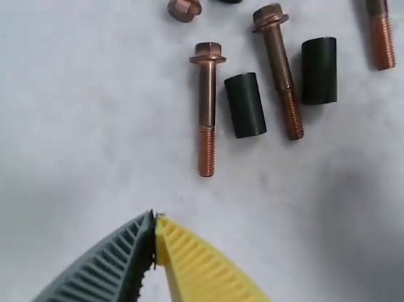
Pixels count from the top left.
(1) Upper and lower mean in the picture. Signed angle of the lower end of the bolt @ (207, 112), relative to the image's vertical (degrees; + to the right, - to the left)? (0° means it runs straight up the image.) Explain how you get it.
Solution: Ends: lower (206, 176); upper (208, 42)
Result: -1
